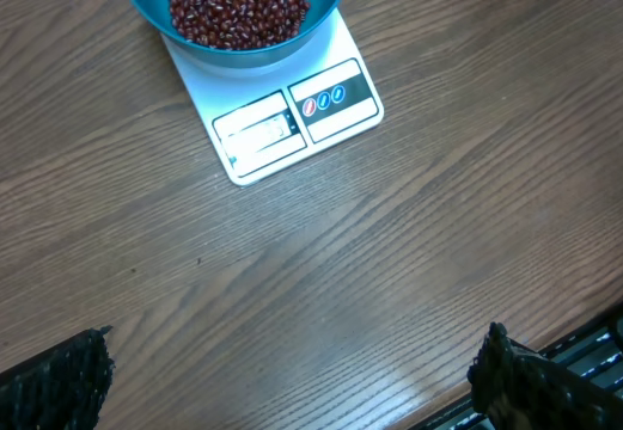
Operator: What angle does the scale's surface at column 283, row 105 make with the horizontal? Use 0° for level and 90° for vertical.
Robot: 6°
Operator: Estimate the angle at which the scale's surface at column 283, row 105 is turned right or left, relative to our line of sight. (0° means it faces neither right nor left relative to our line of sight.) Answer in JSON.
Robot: {"direction": "right", "degrees": 4}
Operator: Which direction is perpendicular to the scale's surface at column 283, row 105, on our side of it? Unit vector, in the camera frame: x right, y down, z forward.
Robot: (0.14, 0.03, -0.99)
